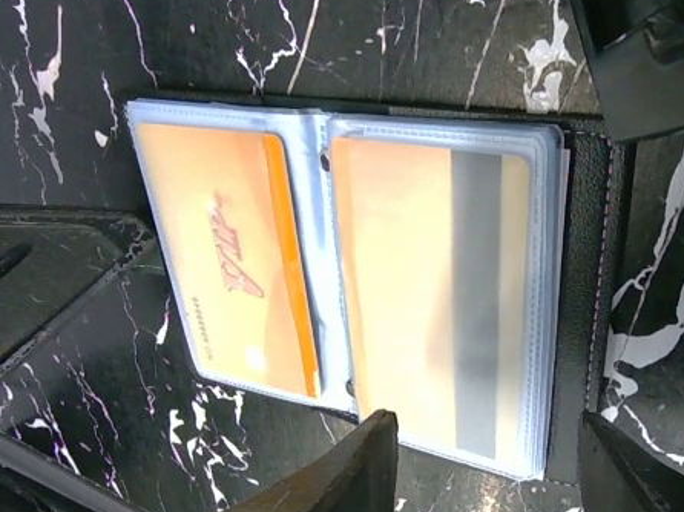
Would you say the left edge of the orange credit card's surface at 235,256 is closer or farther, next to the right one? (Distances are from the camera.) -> farther
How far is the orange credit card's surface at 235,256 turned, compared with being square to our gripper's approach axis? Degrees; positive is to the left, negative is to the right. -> 25
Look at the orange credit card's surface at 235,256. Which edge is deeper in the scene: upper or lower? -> lower
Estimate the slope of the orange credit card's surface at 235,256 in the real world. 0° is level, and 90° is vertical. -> 2 deg
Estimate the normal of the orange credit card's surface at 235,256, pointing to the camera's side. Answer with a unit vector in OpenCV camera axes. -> [-0.59, 0.31, -0.75]
